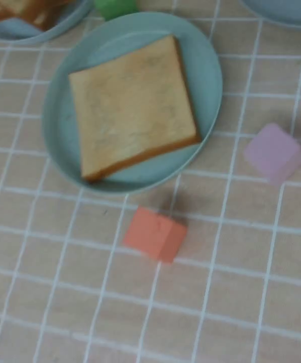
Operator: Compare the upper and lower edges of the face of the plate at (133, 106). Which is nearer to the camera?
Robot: the lower edge
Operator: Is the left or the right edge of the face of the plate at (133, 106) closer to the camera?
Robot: the right edge
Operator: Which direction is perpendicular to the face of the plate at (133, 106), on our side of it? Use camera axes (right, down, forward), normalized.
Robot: (-0.40, -0.29, -0.87)
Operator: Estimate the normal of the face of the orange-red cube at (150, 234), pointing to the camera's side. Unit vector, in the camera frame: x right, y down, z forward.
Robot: (-0.43, -0.25, -0.87)
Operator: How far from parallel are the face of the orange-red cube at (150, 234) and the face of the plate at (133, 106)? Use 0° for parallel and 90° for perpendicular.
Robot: 3 degrees
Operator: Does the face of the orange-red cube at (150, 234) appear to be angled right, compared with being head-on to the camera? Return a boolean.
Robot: false
